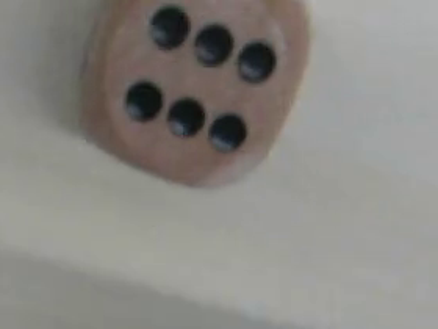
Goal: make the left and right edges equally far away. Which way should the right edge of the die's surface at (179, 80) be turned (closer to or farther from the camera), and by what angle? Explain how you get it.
Normal (right, down, forward): x=0.20, y=0.25, z=-0.95
Result: Turn it 9° closer to the camera.
